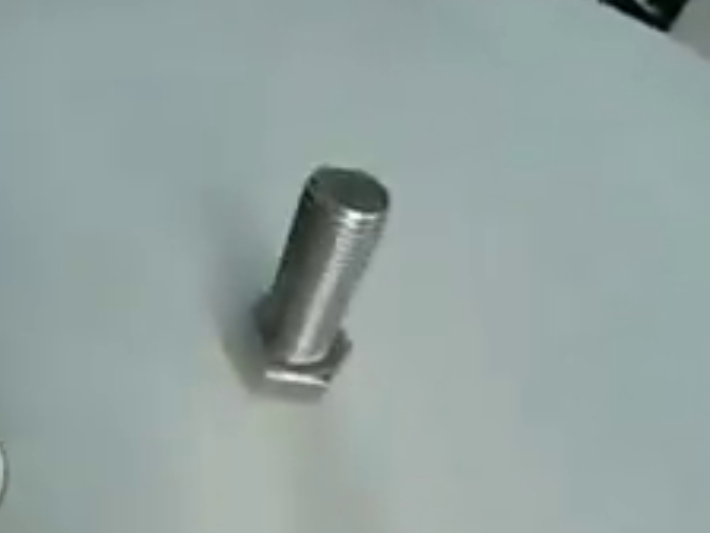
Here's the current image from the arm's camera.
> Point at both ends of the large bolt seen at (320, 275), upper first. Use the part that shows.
(354, 168) and (284, 384)
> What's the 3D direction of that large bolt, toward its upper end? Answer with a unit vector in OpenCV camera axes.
x=0.28, y=-0.71, z=-0.64
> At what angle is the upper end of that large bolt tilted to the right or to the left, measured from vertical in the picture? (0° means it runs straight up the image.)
18° right
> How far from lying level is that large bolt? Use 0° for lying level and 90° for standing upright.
87°
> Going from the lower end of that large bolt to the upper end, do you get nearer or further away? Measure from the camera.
nearer
